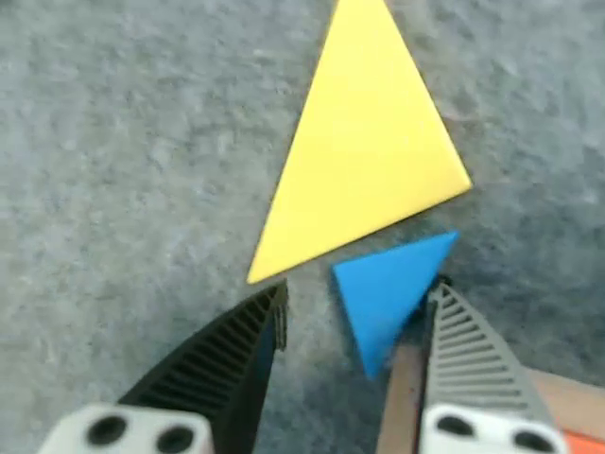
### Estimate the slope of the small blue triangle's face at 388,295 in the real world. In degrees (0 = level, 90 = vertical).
1°

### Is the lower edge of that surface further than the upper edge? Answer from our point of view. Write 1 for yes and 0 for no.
1

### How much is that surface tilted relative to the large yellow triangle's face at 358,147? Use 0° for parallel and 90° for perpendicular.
1°

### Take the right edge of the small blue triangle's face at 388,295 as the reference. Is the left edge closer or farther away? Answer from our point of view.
farther away

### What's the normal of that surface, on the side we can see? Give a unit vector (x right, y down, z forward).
(-0.33, 0.08, -0.94)

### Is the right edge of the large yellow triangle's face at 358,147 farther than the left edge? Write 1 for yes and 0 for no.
0

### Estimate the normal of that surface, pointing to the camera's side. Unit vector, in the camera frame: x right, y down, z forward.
(-0.34, 0.07, -0.94)

